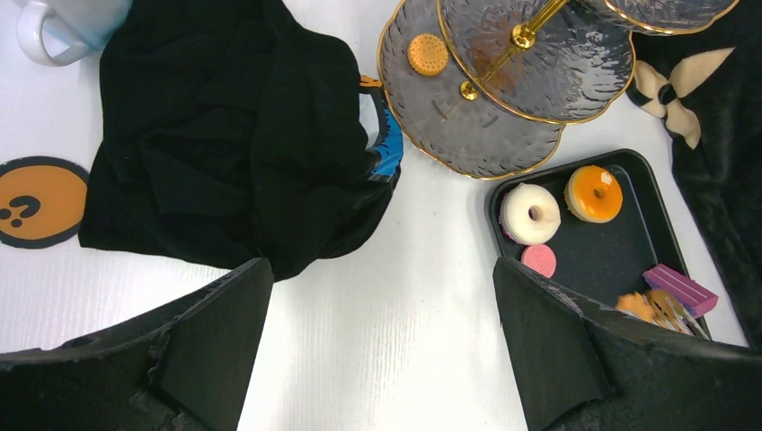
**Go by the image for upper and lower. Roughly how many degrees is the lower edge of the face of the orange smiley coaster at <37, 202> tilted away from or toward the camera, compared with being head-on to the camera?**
12 deg toward

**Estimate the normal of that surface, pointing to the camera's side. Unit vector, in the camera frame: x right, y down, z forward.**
x=0.22, y=-0.16, z=-0.96

